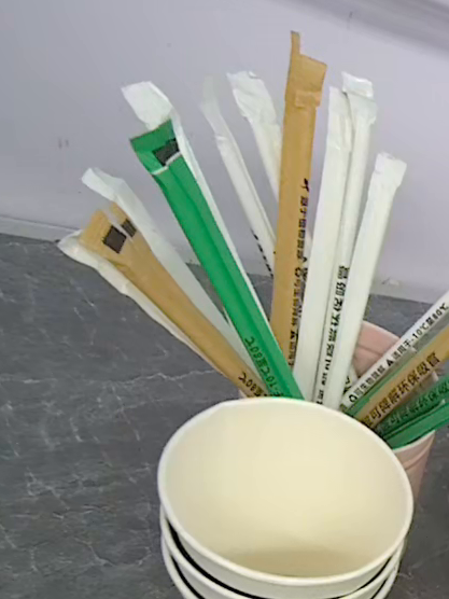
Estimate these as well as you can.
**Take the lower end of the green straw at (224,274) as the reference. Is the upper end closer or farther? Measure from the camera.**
Closer

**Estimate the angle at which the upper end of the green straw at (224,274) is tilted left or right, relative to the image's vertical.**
28 deg left

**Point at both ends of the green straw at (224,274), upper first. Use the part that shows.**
(146,125) and (289,399)

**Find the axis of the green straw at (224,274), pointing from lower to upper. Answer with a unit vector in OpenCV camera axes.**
x=-0.35, y=-0.77, z=-0.53

